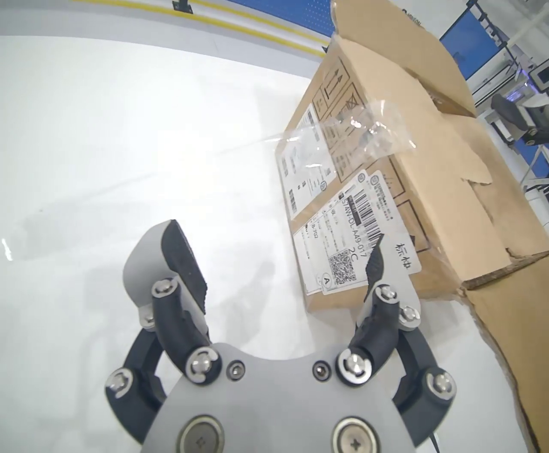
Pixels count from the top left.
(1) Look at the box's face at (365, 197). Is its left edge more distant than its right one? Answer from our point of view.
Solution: Yes
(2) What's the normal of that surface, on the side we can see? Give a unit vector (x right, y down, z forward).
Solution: (-0.90, 0.00, -0.43)
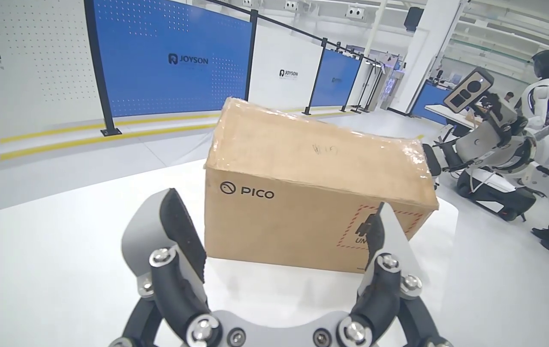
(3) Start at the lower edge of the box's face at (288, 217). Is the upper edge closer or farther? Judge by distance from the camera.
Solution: Closer
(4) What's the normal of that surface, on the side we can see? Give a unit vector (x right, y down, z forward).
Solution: (-0.02, 0.56, -0.83)
